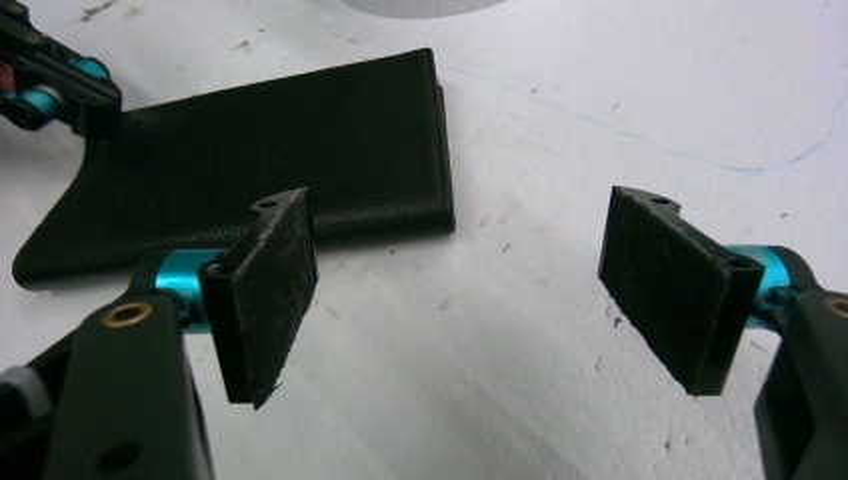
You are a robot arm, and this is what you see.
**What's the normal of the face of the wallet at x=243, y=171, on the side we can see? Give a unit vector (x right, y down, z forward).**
[-0.17, -0.54, -0.83]

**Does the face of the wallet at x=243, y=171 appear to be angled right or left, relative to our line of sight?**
left

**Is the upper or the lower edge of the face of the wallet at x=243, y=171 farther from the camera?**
the upper edge

